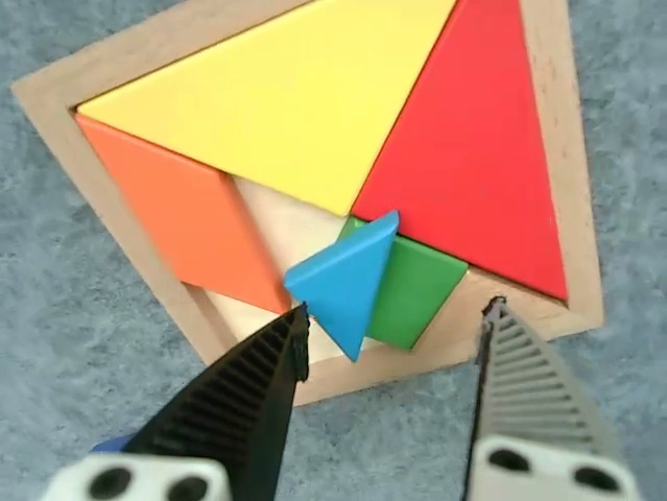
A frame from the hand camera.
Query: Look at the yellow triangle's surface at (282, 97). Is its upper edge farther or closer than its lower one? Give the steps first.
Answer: Normal (right, down, forward): x=-0.04, y=0.51, z=-0.86
Result: closer
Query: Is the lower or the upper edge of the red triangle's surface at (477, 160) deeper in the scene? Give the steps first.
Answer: Normal (right, down, forward): x=-0.01, y=0.51, z=-0.86
Result: the lower edge
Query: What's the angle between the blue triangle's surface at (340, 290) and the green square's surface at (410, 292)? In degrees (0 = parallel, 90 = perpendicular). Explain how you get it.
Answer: Normal (right, down, forward): x=-0.18, y=0.42, z=-0.89
Other normal: x=-0.04, y=0.53, z=-0.85
Result: 10°
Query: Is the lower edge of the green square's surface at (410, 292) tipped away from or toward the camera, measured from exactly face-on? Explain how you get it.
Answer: Normal (right, down, forward): x=-0.04, y=0.53, z=-0.85
Result: away from the camera
